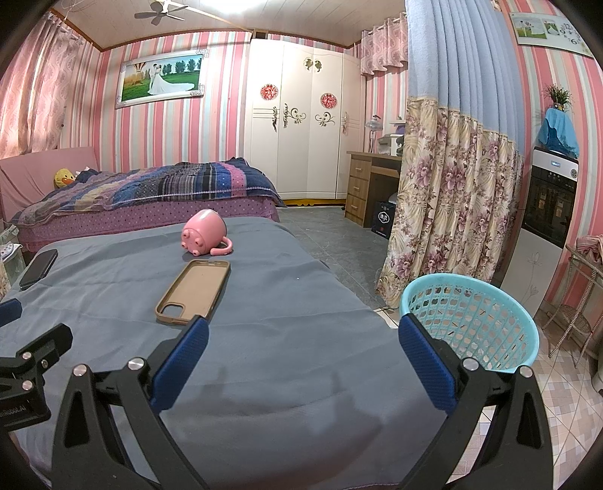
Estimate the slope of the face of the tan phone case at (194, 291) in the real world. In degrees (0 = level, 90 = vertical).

2 degrees

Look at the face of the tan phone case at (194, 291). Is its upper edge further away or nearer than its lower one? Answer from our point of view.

Further away

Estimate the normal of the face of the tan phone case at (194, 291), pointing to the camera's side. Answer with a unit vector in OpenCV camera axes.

(0.04, -0.90, -0.43)

